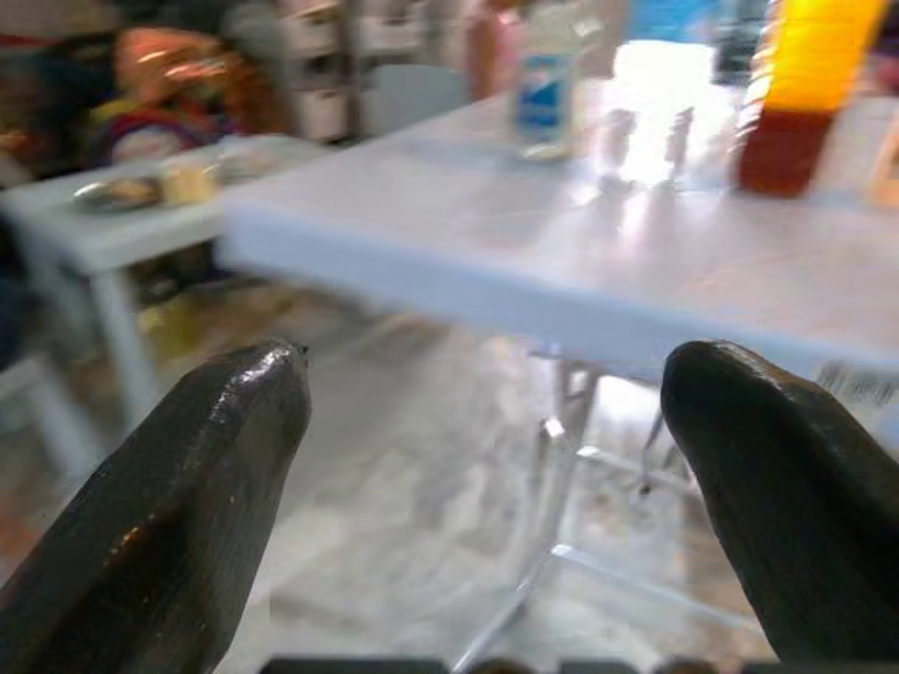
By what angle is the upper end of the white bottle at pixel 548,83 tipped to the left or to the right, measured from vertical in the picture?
6° right.
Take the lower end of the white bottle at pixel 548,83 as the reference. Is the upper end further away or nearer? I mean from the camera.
Nearer.
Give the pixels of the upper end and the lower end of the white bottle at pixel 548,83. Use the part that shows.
557,0 and 540,158
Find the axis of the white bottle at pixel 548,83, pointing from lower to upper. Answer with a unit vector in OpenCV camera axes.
[0.01, -0.80, -0.61]
